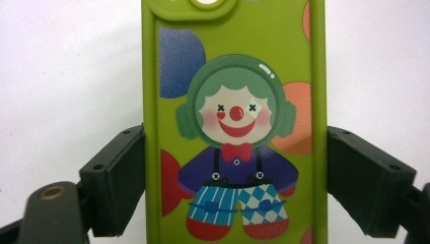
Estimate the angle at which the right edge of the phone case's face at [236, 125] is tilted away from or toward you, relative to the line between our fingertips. 0°
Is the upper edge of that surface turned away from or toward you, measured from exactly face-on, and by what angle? 2° toward me
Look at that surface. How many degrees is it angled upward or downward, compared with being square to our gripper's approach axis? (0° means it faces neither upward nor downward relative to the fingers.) 16° upward
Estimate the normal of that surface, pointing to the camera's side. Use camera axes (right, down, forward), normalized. x=0.01, y=0.02, z=-1.00
